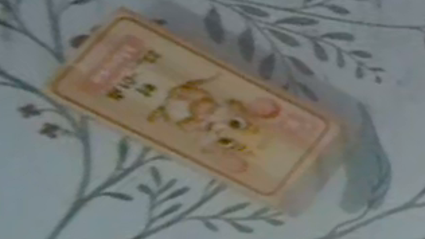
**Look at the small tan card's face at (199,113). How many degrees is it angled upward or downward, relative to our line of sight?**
Upward by 20°

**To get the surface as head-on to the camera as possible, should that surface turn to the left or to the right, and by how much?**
Turn it to the right by 22°

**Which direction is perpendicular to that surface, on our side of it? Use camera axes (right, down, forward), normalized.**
[-0.35, -0.32, -0.88]

